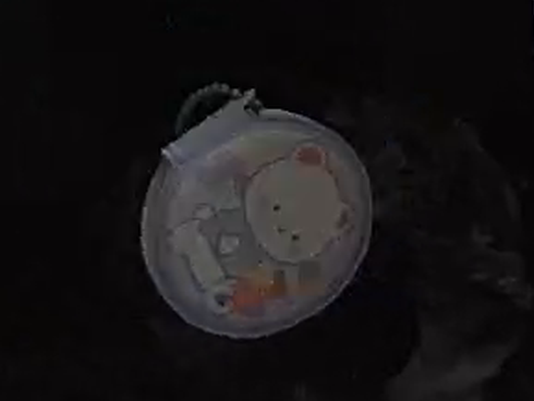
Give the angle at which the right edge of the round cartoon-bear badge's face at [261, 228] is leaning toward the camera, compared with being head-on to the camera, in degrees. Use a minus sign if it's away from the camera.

-7

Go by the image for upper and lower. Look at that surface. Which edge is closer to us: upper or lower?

Upper

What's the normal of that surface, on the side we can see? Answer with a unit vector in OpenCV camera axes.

x=0.13, y=0.29, z=-0.95

